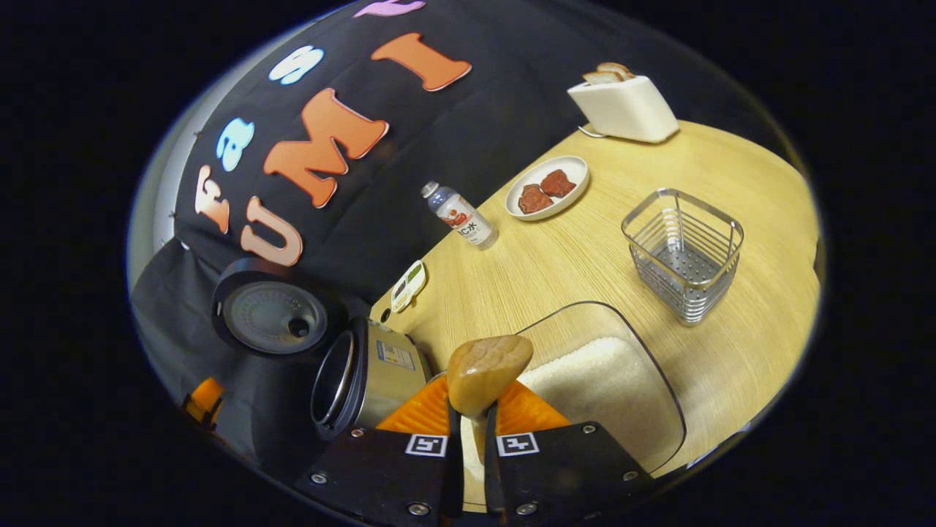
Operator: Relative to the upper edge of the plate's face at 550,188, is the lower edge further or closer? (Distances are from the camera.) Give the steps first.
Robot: Normal (right, down, forward): [-0.70, -0.46, -0.54]
Result: closer
